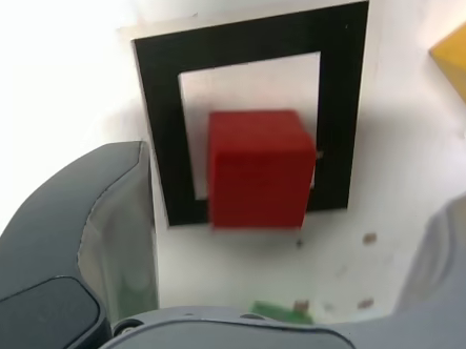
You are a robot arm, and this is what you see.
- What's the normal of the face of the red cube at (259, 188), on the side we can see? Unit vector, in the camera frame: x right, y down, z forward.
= x=0.09, y=0.56, z=-0.82
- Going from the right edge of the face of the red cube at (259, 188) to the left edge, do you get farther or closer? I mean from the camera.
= Closer
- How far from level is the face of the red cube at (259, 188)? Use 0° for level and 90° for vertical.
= 2°
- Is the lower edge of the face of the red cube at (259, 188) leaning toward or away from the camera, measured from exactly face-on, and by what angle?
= Away by 36°
